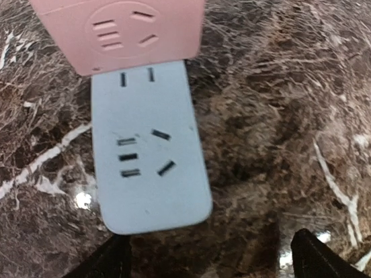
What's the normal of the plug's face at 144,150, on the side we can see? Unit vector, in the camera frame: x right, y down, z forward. [0.00, -0.24, -0.97]
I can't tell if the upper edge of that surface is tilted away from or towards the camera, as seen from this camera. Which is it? Away from the camera.
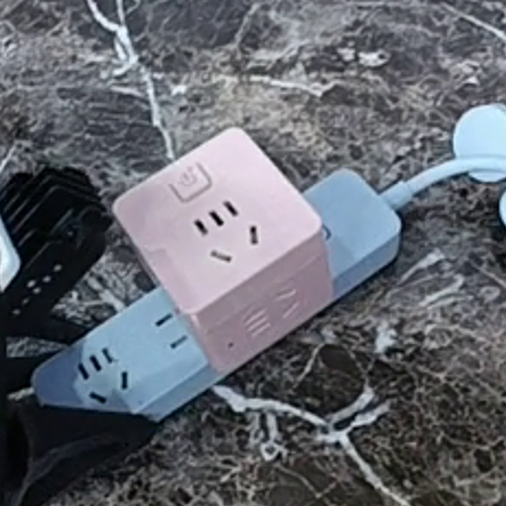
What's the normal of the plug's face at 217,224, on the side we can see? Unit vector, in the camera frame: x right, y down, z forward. [-0.07, -0.38, -0.92]
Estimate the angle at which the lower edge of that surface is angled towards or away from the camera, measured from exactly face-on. Towards the camera by 25°.
